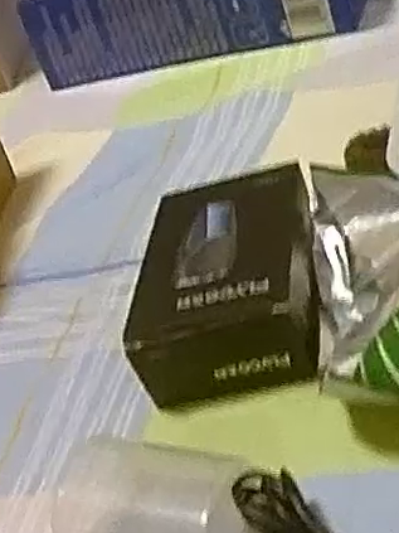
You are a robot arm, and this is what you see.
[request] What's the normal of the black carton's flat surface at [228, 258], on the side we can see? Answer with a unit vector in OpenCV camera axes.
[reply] x=-0.34, y=-0.79, z=-0.52
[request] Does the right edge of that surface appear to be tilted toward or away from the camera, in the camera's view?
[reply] toward
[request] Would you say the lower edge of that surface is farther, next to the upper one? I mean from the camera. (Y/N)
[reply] N
